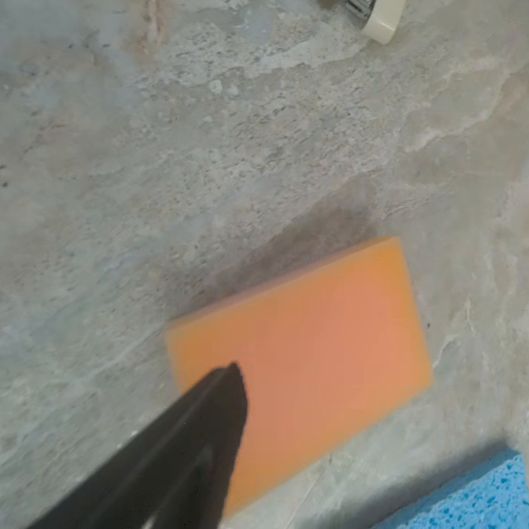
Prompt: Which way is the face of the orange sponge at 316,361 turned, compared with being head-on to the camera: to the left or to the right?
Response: right

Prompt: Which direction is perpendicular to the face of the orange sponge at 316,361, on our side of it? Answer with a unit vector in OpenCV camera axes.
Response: (0.14, 0.06, -0.99)

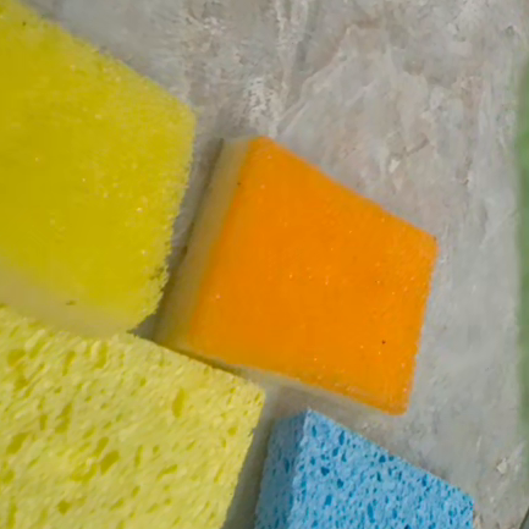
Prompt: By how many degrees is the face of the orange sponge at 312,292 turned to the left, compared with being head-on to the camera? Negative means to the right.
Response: -45

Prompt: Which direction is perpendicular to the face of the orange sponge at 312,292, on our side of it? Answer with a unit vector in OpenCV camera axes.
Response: (0.67, -0.03, -0.74)

